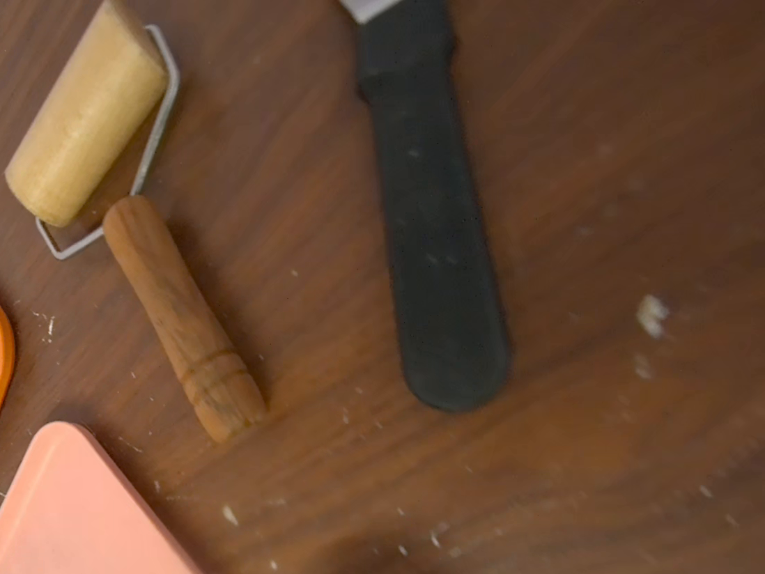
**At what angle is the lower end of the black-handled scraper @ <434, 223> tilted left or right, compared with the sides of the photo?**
Right by 10°

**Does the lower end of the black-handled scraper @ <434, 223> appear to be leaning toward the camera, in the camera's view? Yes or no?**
Yes

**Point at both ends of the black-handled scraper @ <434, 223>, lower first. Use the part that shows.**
<467, 411> and <395, 2>

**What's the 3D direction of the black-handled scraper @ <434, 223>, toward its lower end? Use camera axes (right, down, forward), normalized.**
x=0.20, y=0.95, z=-0.24

